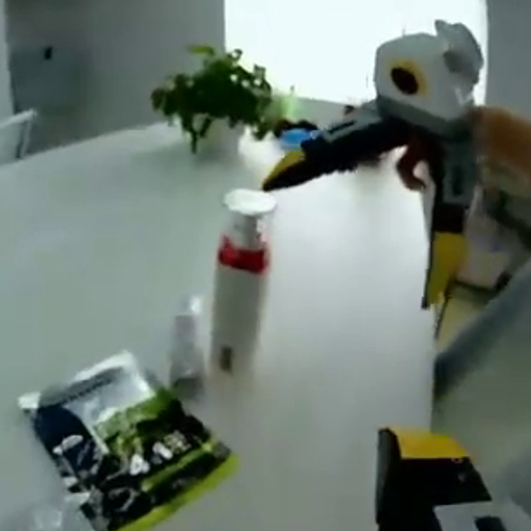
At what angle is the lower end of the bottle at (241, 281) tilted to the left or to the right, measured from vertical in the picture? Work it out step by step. Ends: lower (226, 371); upper (253, 189)
Result: To the left by 8°
